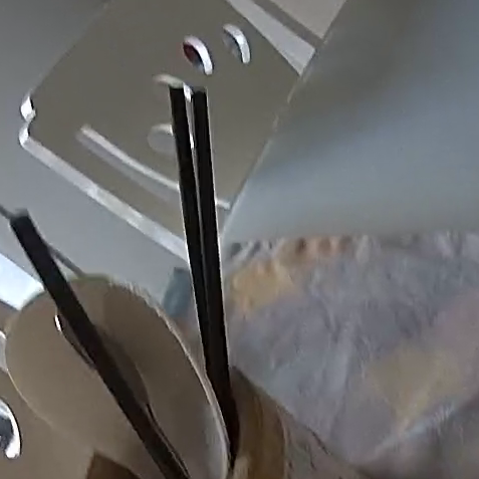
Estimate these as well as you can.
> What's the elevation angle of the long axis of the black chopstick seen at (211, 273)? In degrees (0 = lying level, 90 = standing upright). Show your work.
Ends: lower (229, 458); upper (197, 88)
Axis, upper to lower (right, down, forward): x=0.05, y=0.87, z=0.49
Up: x=-0.55, y=-0.63, z=-0.55
Result: 58 degrees
